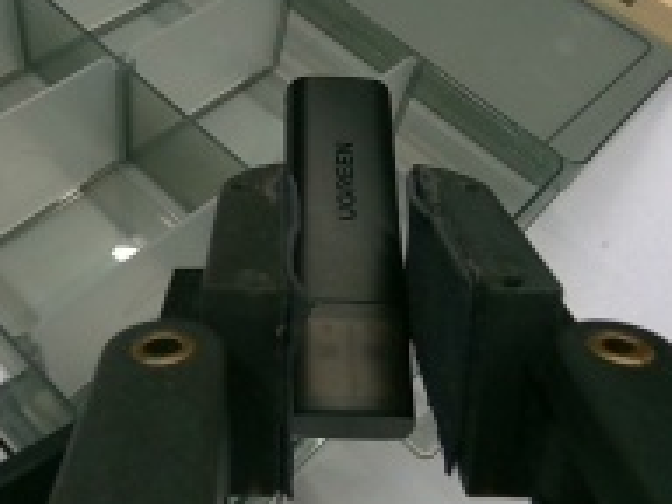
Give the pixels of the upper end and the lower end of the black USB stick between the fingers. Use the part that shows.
341,76 and 354,437
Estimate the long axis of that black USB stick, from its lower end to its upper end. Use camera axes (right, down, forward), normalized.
[-0.02, -0.89, 0.46]
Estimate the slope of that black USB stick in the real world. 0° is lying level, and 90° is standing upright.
5 degrees
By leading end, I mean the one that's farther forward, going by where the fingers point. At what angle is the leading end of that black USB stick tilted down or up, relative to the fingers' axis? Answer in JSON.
{"direction": "up", "degrees": 39}
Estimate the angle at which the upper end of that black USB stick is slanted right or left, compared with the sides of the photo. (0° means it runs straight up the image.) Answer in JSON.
{"direction": "left", "degrees": 2}
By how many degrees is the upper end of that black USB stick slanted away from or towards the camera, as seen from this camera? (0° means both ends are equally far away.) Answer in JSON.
{"direction": "away", "degrees": 29}
